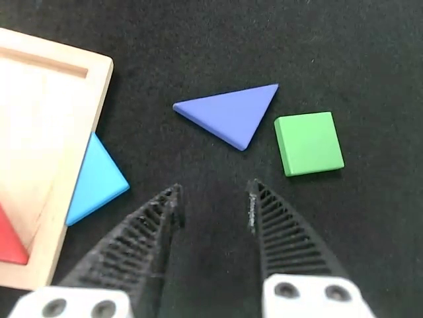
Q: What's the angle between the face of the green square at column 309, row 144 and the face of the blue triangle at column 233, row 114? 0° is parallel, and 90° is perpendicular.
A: 1 degree
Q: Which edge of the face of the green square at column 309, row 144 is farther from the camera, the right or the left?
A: the right edge
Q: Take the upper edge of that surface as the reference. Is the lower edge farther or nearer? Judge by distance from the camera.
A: nearer
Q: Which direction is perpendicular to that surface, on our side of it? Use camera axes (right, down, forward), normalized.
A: x=0.20, y=-0.22, z=-0.96
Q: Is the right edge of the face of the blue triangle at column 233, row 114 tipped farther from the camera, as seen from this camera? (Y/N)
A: Y
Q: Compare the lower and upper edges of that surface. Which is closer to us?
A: the lower edge
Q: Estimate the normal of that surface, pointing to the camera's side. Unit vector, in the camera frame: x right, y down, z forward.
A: x=0.19, y=-0.21, z=-0.96
